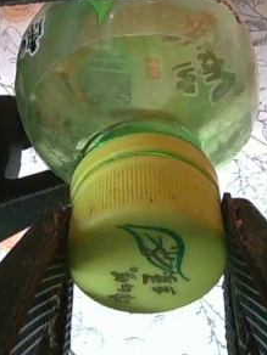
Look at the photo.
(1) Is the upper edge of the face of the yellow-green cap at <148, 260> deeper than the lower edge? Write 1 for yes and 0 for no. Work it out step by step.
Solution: Normal (right, down, forward): x=-0.03, y=0.57, z=-0.82
Result: 0
